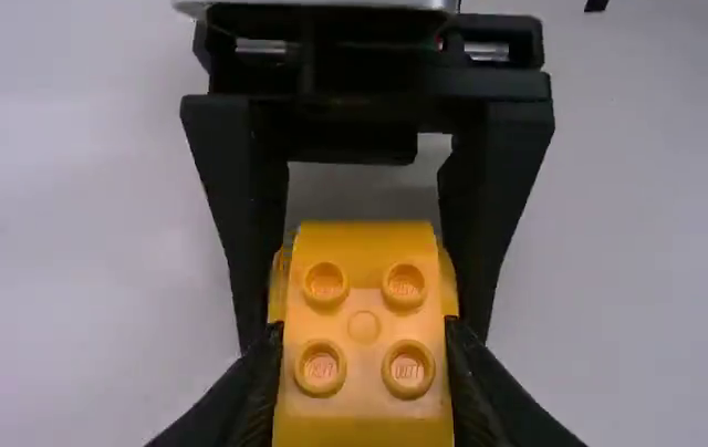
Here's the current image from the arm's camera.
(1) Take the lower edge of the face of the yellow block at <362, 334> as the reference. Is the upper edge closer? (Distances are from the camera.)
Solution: No
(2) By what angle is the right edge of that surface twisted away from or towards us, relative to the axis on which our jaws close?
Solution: 1 deg towards
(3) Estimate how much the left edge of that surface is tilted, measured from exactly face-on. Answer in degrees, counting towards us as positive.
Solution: -1
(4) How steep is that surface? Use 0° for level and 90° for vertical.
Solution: 7 deg
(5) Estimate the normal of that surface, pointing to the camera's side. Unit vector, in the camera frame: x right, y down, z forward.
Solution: (-0.04, -0.48, -0.88)
